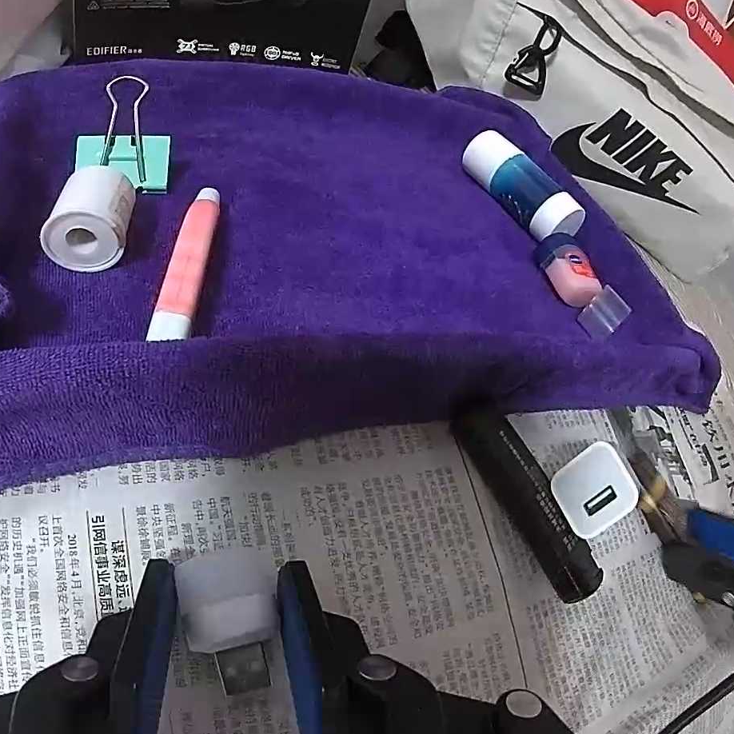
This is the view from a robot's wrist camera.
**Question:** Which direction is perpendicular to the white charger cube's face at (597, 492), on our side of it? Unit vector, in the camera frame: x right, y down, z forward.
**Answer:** (-0.56, -0.11, -0.82)

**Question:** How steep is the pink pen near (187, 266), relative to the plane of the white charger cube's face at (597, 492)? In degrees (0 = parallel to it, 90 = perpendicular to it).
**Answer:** 24°

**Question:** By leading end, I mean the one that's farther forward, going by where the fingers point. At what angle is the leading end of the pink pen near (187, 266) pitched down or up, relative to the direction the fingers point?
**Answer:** up by 48°

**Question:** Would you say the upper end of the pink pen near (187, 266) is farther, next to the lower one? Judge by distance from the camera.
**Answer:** yes

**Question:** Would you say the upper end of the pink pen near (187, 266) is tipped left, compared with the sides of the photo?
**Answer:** no

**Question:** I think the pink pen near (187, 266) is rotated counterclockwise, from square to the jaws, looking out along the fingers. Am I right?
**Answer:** no

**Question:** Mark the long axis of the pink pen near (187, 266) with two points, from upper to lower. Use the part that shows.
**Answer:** (210, 188) and (167, 345)

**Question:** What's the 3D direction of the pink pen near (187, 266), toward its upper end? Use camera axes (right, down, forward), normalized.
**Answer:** (-0.03, -0.79, 0.61)

